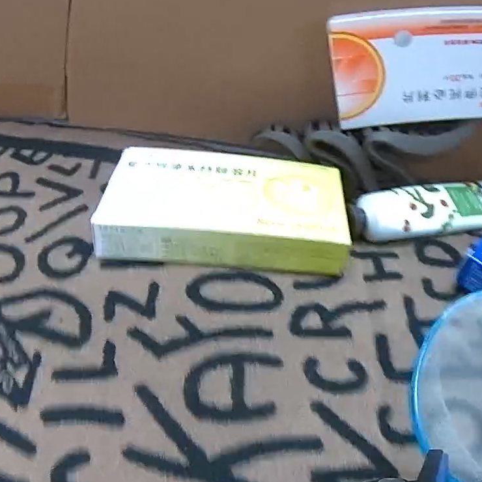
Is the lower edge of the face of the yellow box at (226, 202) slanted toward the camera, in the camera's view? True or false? true
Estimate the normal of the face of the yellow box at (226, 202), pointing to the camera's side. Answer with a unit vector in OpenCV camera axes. x=0.09, y=-0.74, z=-0.67
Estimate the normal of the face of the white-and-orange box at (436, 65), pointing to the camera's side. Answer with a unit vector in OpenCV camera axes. x=-0.13, y=0.59, z=-0.80
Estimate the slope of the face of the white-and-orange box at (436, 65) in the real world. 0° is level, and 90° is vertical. 89 degrees
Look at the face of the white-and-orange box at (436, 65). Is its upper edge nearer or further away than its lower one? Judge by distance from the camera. nearer
